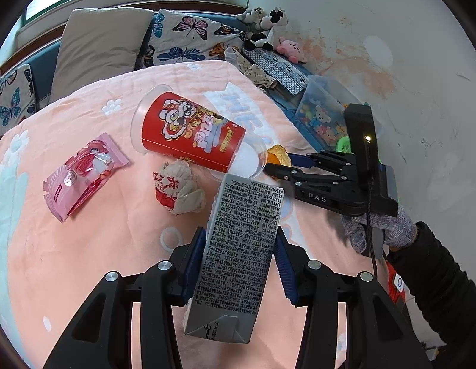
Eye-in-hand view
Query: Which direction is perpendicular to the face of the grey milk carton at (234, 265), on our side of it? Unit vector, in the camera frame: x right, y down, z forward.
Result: x=0.08, y=-0.39, z=-0.92
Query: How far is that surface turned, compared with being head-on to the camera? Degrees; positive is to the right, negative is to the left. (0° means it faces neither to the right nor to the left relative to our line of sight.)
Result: 4
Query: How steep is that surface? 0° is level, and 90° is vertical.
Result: 13°
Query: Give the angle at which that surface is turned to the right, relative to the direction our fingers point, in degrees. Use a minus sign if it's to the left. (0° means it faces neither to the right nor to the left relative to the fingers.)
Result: 5
